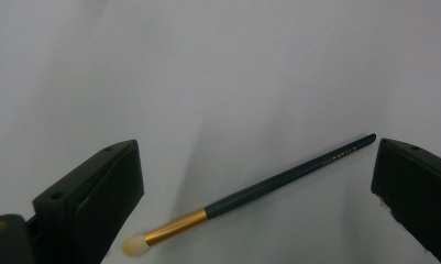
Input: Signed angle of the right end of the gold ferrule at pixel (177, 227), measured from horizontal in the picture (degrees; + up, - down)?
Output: 25
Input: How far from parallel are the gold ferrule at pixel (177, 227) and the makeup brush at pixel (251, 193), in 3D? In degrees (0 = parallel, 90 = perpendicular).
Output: 5°.
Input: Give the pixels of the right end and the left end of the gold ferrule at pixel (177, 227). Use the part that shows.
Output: (205, 213) and (146, 241)
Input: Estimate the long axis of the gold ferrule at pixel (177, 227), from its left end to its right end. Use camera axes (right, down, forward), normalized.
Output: x=0.90, y=-0.43, z=-0.05
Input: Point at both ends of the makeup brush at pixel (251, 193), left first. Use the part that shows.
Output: (122, 251) and (376, 136)
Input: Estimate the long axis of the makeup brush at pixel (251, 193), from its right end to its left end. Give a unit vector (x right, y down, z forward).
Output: x=-0.92, y=0.39, z=-0.04
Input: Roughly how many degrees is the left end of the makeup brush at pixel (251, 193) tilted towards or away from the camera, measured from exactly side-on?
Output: 4° towards.
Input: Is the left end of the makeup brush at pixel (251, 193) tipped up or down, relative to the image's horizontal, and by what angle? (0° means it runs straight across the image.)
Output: 24° down.
